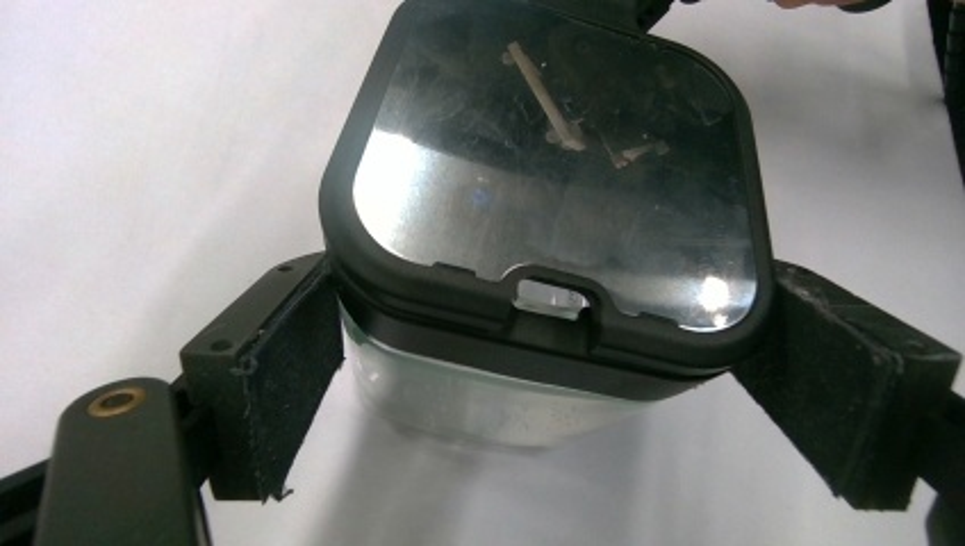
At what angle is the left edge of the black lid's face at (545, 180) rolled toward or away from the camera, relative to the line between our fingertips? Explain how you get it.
Normal (right, down, forward): x=0.14, y=-0.41, z=-0.90
Line between the fingertips: x=1.00, y=0.01, z=0.00
Result: Toward the camera by 8°.
